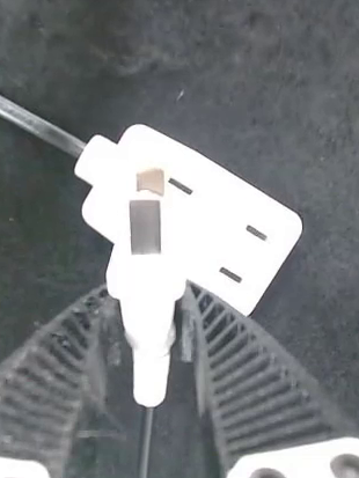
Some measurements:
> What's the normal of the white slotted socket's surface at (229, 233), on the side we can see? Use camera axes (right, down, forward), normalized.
(-0.01, 0.02, -1.00)
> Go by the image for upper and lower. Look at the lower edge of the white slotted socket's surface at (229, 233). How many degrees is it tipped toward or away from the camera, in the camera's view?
0°
